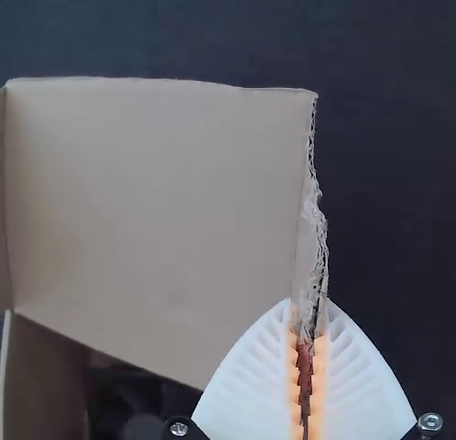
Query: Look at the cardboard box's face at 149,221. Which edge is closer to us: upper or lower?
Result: upper
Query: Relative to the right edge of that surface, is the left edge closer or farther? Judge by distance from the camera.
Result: farther
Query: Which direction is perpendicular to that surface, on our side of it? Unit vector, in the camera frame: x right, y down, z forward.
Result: x=-0.42, y=0.20, z=-0.89
